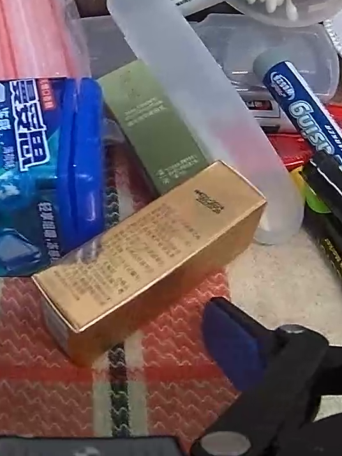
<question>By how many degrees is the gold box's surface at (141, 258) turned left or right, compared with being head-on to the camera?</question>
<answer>right by 4°</answer>
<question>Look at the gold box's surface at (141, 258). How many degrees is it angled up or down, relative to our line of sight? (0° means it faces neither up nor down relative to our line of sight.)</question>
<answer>up by 31°</answer>
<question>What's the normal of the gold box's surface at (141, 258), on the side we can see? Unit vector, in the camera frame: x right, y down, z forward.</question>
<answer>[0.11, -0.56, -0.82]</answer>
